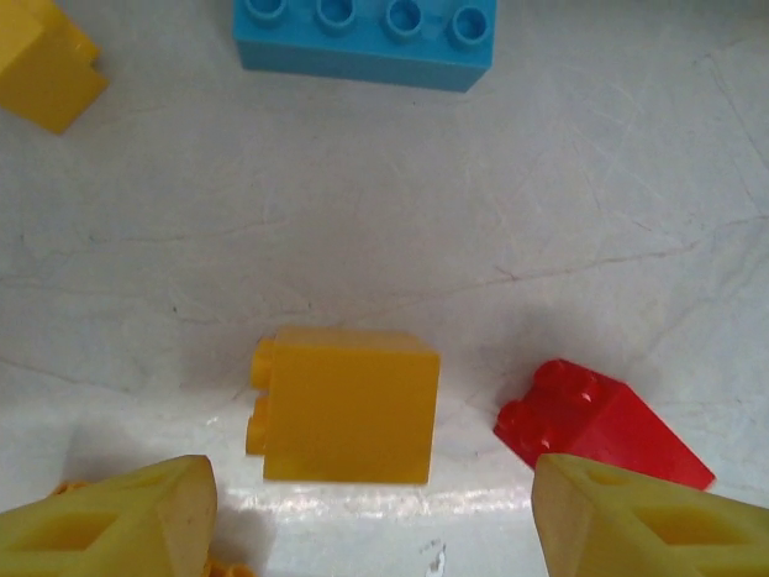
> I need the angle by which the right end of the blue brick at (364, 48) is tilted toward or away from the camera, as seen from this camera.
3 degrees away
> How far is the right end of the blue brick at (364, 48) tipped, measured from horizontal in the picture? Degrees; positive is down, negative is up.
3
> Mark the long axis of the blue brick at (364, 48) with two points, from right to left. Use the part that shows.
(492, 54) and (234, 42)
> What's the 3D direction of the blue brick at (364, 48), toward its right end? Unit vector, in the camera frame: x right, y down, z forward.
(0.99, 0.01, 0.10)
